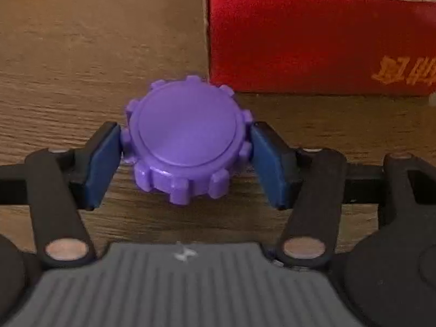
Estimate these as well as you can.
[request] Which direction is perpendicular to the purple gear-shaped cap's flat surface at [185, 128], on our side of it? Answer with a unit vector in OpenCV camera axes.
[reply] (0.04, -0.50, -0.86)
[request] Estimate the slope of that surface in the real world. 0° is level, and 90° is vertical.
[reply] 1 degree
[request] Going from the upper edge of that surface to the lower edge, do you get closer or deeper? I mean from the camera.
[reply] closer
